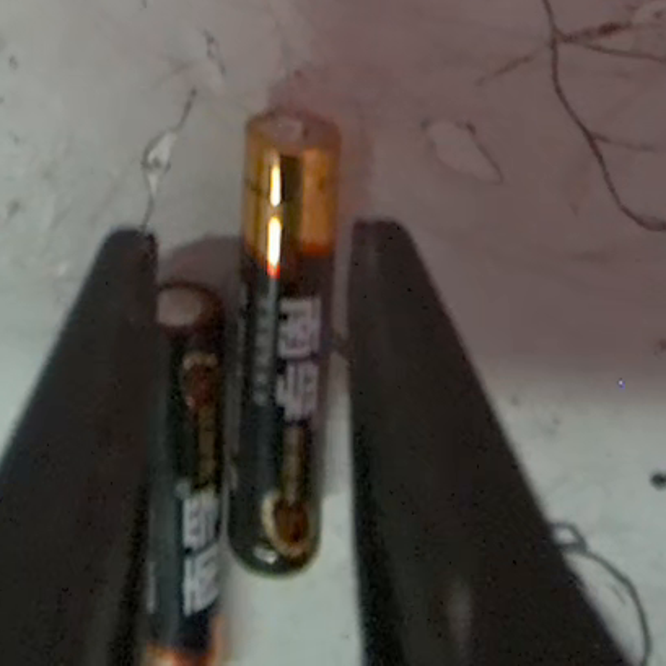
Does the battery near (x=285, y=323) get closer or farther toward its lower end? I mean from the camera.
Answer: farther
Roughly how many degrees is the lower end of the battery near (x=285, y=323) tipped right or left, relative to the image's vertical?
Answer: left by 3 deg
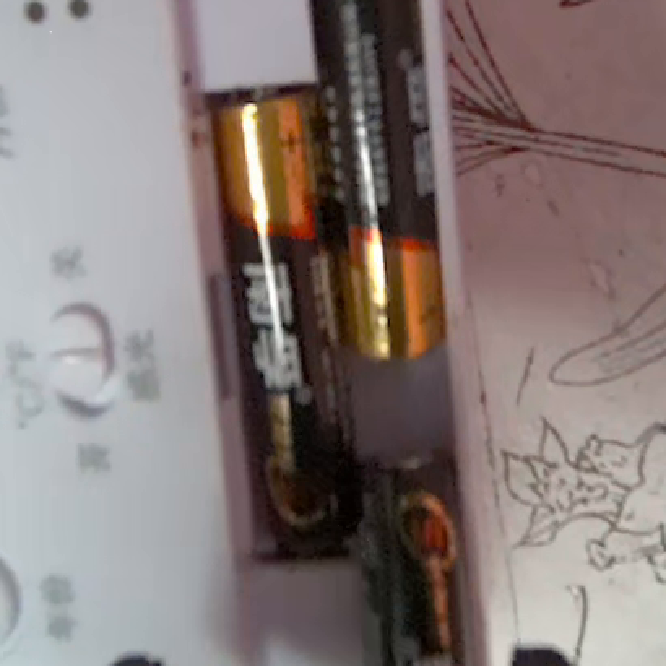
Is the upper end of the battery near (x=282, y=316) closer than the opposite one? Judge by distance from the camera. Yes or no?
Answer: yes
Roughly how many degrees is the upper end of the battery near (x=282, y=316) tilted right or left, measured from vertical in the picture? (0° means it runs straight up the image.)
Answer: left by 8 deg
